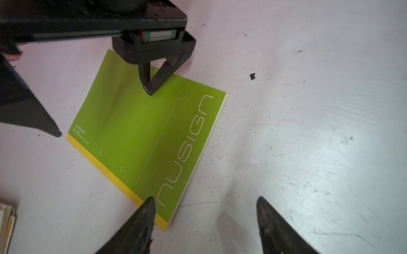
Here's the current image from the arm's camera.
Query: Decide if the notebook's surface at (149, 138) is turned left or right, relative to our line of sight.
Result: left
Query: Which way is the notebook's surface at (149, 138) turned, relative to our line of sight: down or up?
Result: up
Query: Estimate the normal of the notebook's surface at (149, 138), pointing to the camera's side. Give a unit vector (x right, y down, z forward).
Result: (-0.30, -0.18, -0.94)
